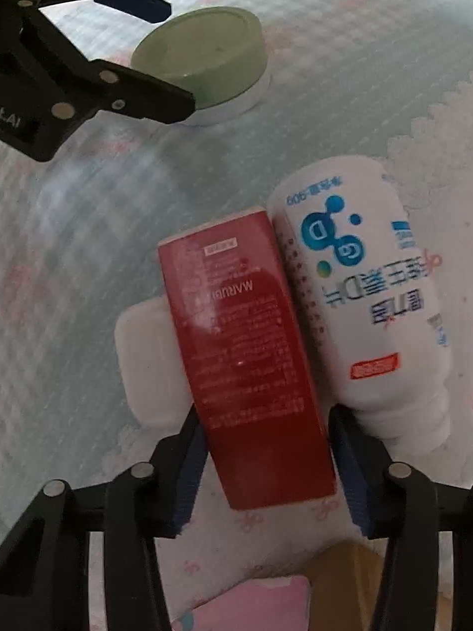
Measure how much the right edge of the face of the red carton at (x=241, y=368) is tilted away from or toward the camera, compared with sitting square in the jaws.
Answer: toward by 7 degrees
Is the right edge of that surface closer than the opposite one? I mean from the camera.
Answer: yes
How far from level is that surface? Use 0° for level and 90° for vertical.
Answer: 4 degrees
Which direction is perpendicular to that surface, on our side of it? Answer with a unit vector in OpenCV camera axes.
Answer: [-0.22, 0.02, -0.98]
